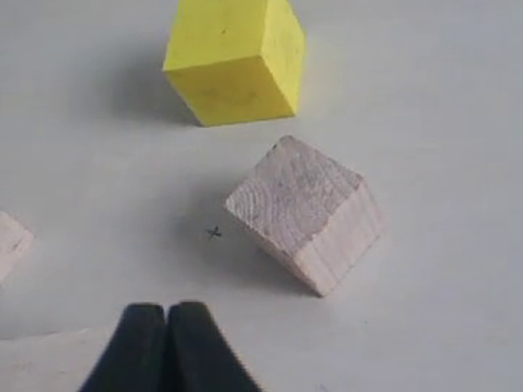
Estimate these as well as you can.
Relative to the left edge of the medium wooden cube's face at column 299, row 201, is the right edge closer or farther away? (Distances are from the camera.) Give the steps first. Normal (right, down, forward): (-0.34, -0.44, -0.83)
Result: Closer.
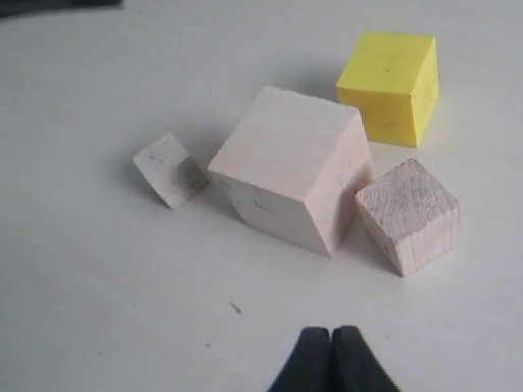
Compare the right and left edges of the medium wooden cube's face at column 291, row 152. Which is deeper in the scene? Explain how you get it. Normal (right, down, forward): (-0.36, -0.54, -0.76)
Result: The left edge.
